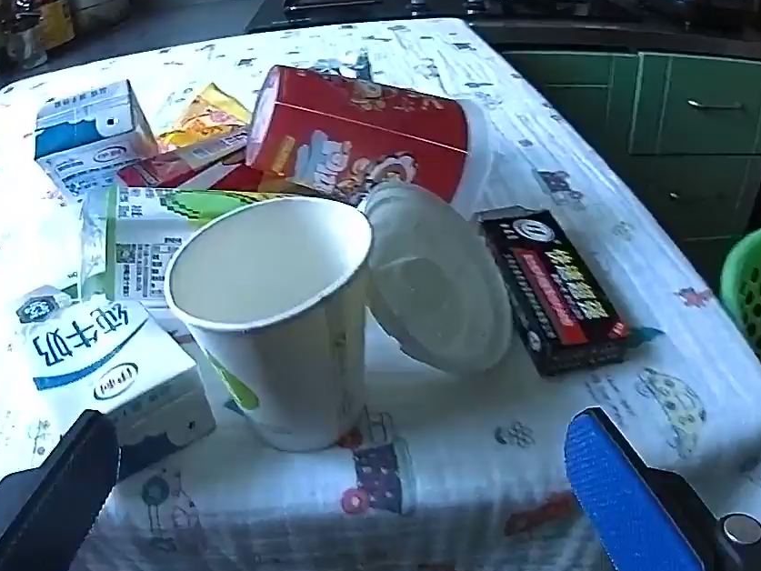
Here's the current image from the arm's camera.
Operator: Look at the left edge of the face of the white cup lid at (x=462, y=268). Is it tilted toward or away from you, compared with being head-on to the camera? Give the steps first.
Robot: Normal (right, down, forward): (0.39, -0.23, -0.89)
Result: Toward.
